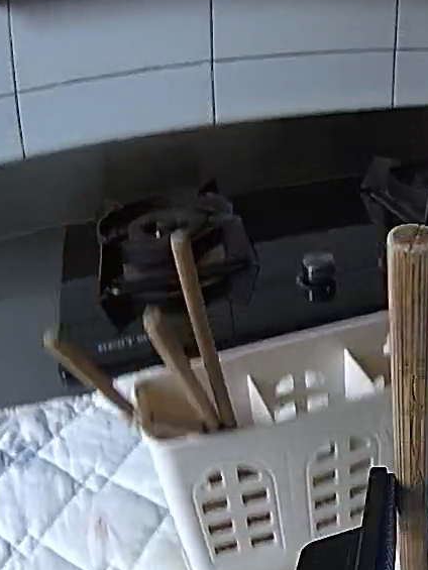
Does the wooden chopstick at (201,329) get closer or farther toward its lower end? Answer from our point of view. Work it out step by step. Ends: lower (229,428); upper (177,229)
Axis, upper to lower (right, down, forward): [0.19, 0.83, 0.52]
Result: farther
